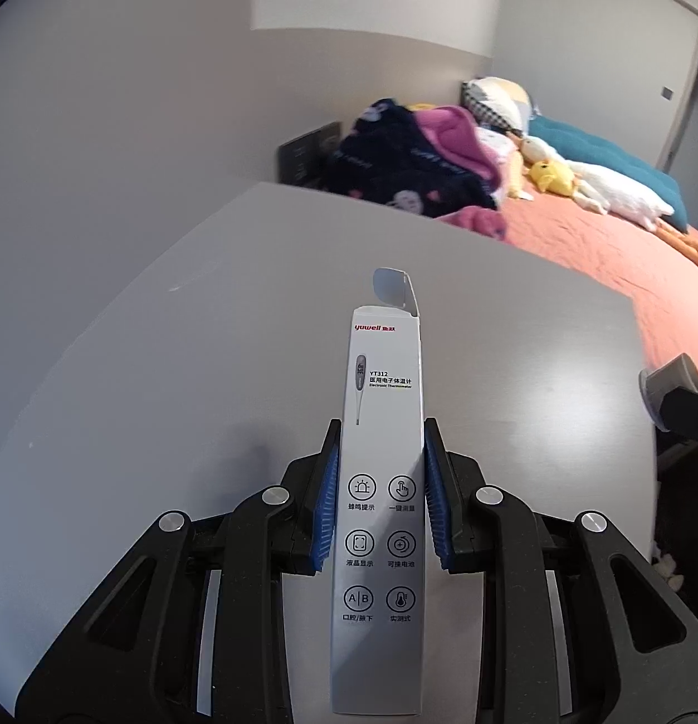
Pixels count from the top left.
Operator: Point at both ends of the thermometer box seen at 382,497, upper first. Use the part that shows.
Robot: 383,270 and 380,715
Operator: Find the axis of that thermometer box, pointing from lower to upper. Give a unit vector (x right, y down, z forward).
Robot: [0.06, -0.85, 0.52]
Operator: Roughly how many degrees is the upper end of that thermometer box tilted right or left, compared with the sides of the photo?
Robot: 0°
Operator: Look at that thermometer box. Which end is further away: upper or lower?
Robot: the upper end
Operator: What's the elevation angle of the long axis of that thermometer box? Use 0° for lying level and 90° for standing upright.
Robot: 4°
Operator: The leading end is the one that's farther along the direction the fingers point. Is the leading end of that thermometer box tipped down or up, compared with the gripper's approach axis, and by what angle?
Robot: 42° up
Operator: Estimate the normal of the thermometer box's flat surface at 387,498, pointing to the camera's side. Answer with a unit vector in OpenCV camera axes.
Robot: [-0.02, -0.53, -0.85]
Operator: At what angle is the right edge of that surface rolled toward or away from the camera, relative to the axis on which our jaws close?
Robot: 3° away from the camera
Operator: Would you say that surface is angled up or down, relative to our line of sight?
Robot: up
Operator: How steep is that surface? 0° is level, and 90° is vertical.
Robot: 5°
